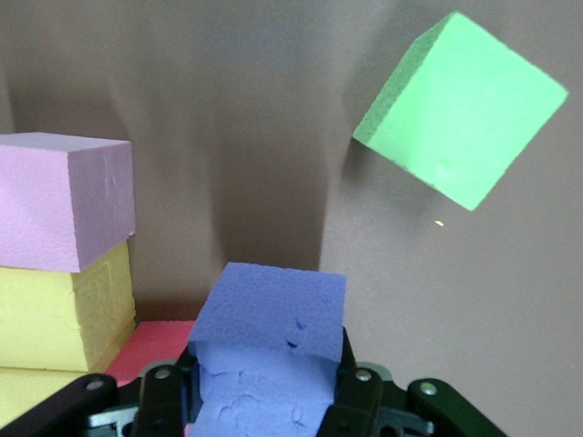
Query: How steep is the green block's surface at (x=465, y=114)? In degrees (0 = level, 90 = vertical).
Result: 1°
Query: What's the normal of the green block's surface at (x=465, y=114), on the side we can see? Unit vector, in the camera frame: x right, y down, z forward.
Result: [-0.04, 0.31, -0.95]
